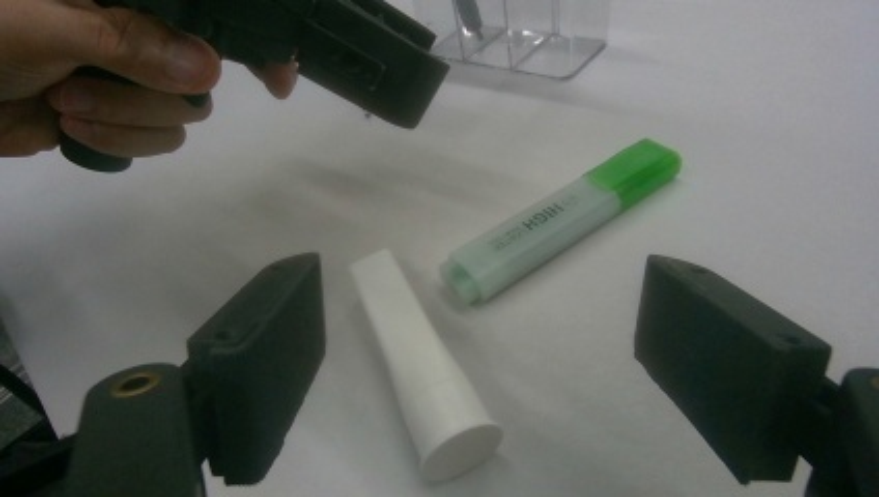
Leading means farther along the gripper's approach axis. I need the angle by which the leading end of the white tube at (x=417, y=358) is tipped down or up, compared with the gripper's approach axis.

20 deg up

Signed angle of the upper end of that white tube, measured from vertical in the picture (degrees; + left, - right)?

25

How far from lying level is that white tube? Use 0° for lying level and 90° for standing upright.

4 deg

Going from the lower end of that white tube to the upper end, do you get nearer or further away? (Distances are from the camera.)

Further away

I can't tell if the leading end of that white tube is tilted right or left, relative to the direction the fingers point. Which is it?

Left

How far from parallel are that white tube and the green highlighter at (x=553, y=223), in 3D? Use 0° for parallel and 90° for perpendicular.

81 deg

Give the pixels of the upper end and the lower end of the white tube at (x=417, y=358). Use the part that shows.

(x=369, y=255) and (x=470, y=470)

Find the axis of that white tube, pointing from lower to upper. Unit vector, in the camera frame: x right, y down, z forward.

x=-0.38, y=-0.57, z=0.73

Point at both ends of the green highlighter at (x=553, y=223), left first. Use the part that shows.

(x=448, y=290) and (x=673, y=147)

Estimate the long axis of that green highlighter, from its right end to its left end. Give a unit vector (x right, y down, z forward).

x=-0.83, y=0.50, z=-0.26

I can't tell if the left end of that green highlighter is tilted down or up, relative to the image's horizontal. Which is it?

Down

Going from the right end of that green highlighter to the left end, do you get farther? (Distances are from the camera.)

No

